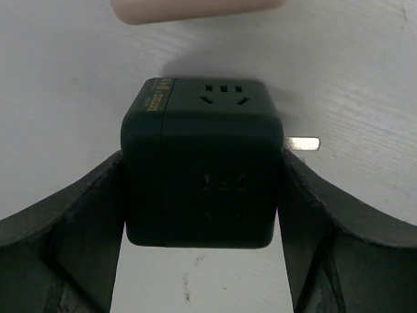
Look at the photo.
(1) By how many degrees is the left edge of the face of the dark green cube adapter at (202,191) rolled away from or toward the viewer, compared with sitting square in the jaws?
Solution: 0 degrees
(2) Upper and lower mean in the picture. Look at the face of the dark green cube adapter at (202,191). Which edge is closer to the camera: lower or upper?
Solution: The upper edge
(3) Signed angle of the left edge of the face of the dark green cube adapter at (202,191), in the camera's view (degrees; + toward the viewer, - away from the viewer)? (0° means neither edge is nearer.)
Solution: -3
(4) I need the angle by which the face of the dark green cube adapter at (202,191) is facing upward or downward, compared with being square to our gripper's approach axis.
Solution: 31 degrees upward
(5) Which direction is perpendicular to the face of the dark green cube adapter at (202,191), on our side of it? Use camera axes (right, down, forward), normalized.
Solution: [-0.02, 0.46, -0.89]
